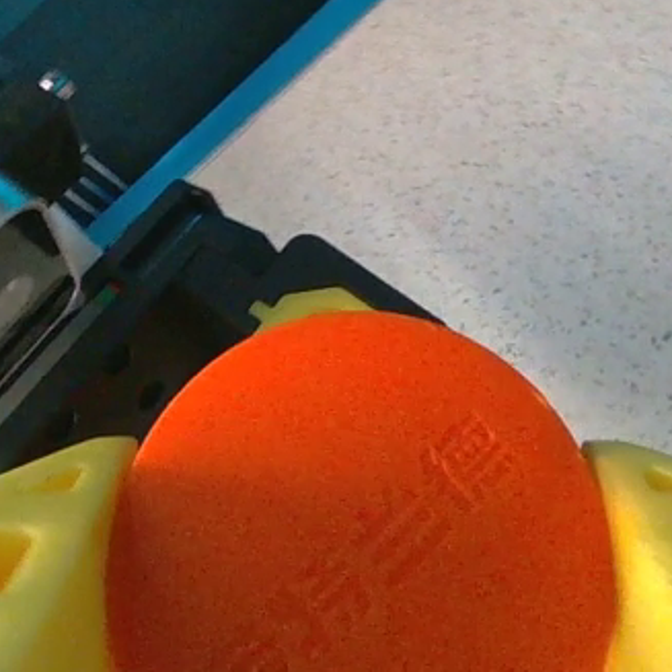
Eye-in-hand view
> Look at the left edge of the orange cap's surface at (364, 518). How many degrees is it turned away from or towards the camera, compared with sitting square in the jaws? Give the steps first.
Normal (right, down, forward): x=-0.04, y=-0.35, z=-0.93
Line between the fingertips: x=1.00, y=-0.01, z=-0.03
Result: 0 degrees
